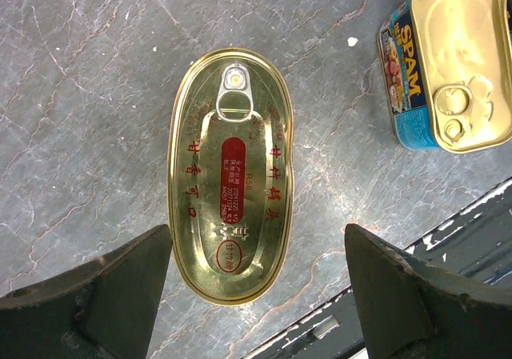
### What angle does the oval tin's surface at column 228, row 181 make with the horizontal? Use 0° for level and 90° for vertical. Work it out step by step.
Normal (right, down, forward): x=0.05, y=0.04, z=-1.00
Up: x=0.05, y=0.06, z=-1.00
Result: 1°

